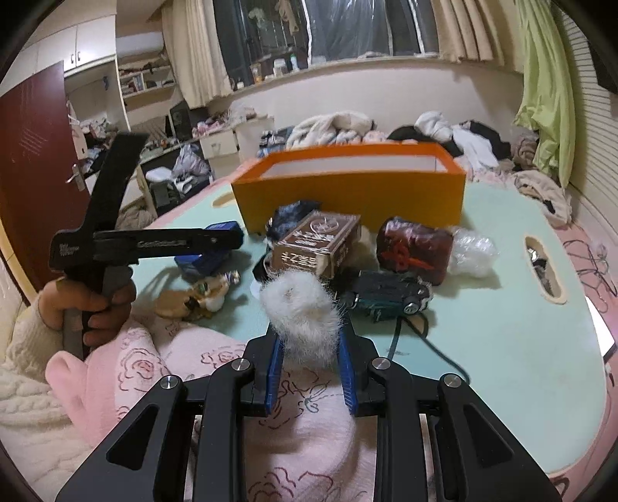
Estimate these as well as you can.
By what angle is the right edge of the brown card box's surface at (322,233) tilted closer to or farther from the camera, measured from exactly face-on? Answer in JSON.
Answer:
{"direction": "closer", "degrees": 6}
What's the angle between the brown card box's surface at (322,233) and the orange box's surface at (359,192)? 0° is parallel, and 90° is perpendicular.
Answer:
89 degrees
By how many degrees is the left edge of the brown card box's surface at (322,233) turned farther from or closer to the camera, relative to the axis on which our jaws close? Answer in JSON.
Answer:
{"direction": "farther", "degrees": 6}
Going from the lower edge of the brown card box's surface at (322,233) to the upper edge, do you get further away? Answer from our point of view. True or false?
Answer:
true
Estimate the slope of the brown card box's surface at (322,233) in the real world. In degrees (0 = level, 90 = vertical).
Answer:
5 degrees
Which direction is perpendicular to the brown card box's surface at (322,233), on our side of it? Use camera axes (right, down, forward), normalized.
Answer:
x=-0.10, y=-0.79, z=-0.60
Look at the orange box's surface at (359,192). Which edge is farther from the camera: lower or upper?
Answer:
the lower edge
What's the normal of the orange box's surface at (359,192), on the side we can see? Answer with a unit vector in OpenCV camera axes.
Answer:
x=-0.26, y=0.60, z=-0.76
